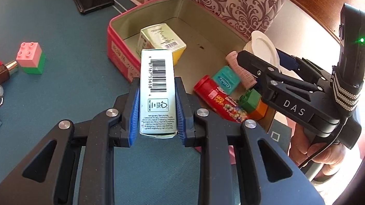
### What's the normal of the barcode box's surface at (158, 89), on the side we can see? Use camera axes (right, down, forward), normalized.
(0.12, -0.26, -0.96)

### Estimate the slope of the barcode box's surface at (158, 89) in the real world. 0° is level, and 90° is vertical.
12 degrees

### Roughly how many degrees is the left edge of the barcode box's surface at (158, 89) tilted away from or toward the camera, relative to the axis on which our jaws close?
away from the camera by 3 degrees

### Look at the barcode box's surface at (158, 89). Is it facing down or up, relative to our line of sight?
up

